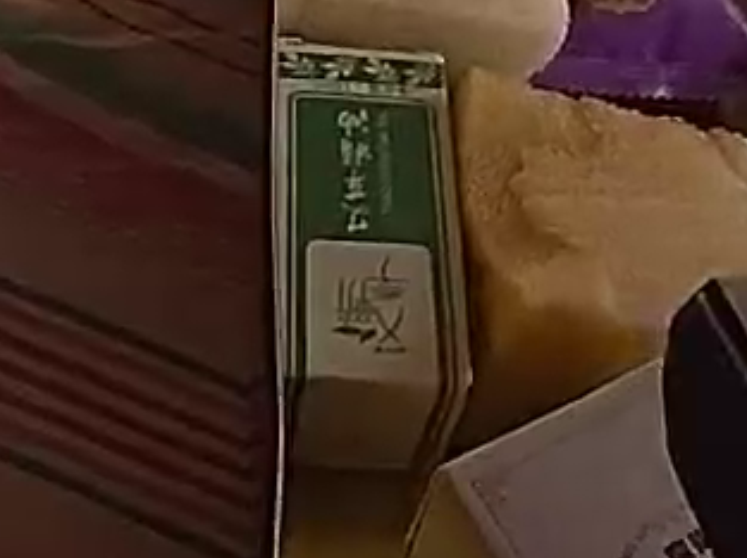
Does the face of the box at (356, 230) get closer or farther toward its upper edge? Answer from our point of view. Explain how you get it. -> Normal (right, down, forward): (0.13, -0.57, -0.81)
Result: farther
